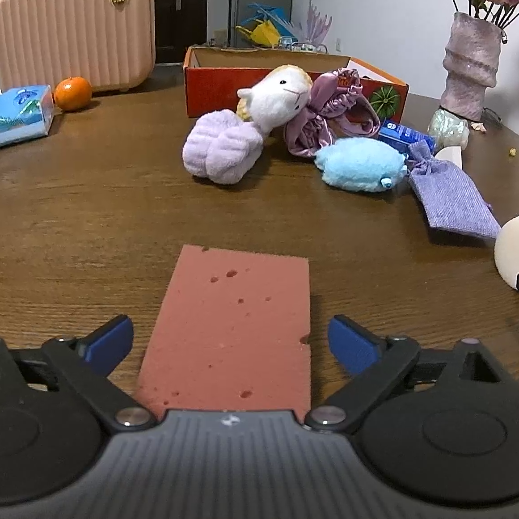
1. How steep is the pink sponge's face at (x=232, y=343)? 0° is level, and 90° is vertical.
1°
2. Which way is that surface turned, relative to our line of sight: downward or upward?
up
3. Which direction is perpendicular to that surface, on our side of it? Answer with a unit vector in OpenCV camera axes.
x=0.09, y=-0.72, z=-0.69
